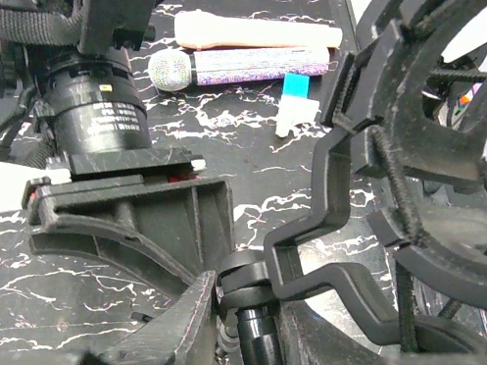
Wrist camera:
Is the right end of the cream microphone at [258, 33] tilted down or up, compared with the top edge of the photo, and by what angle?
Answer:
3° down
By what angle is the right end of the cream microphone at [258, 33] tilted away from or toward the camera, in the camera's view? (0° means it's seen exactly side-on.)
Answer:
11° away
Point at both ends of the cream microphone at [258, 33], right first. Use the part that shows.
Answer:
[341, 38] and [175, 29]
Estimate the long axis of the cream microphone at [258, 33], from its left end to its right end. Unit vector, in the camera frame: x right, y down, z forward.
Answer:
(0.99, -0.01, 0.15)
